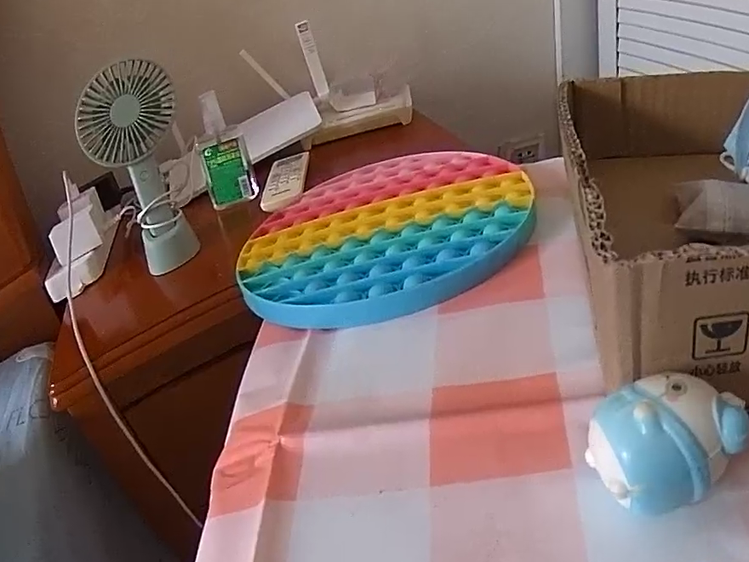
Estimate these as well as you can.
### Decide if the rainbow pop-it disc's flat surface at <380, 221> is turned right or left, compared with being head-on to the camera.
Left.

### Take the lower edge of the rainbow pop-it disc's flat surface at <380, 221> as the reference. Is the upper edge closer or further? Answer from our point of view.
Further.

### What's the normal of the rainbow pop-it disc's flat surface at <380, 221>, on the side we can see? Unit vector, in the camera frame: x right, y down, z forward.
x=-0.27, y=-0.82, z=-0.51

